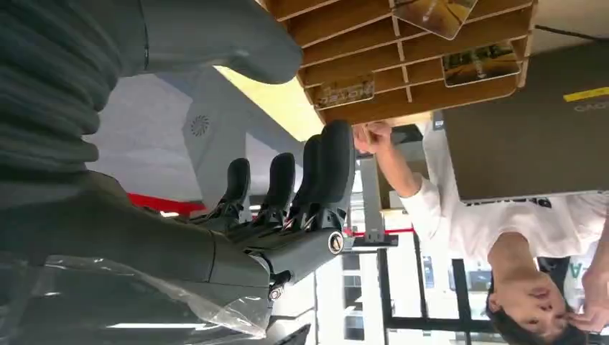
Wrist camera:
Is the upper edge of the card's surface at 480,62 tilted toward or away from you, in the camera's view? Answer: away
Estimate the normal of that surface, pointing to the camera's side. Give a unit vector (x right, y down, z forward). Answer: (-0.36, -0.52, -0.77)
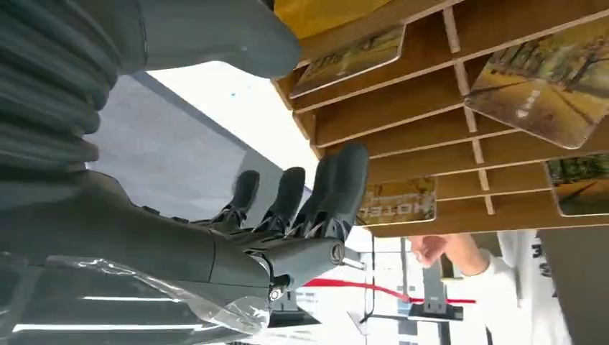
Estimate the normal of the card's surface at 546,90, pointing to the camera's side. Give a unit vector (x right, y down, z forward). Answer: (-0.59, -0.11, -0.80)
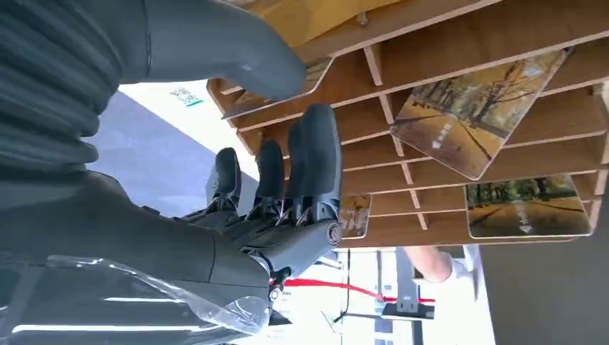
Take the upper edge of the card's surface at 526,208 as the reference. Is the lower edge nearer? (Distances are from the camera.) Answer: yep
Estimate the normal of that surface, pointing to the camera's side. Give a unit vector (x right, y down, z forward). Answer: (-0.40, -0.65, -0.64)
